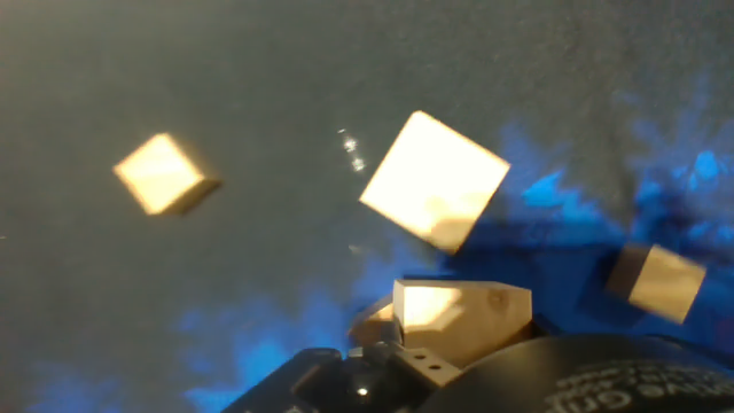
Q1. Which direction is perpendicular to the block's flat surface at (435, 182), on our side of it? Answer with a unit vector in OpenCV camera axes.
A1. x=-0.03, y=0.05, z=-1.00

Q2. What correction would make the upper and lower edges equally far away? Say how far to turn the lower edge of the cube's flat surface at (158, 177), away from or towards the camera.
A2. Turn it towards the camera by 1 degree

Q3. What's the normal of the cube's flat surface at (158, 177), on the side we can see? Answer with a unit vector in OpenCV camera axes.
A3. x=-0.05, y=0.07, z=-1.00

